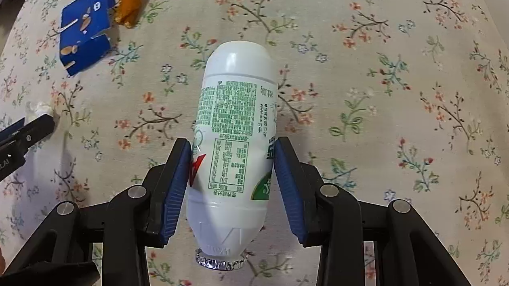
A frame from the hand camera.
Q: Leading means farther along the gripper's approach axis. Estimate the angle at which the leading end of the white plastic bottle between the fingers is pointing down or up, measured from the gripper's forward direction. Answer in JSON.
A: {"direction": "up", "degrees": 55}
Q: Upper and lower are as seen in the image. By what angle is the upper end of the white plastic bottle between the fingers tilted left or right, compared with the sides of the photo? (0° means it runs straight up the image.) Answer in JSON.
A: {"direction": "right", "degrees": 6}
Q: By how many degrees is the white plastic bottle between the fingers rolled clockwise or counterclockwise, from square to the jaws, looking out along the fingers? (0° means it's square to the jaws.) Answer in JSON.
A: {"direction": "clockwise", "degrees": 7}
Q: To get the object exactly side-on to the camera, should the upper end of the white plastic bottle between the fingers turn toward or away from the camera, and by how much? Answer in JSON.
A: {"turn": "toward", "degrees": 4}
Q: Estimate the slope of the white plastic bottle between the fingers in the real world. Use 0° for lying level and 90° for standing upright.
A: 2°
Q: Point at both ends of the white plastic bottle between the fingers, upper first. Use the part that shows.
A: (x=245, y=41) and (x=220, y=270)
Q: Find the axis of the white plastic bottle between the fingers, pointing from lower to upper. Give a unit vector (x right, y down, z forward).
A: (0.09, -0.99, 0.12)
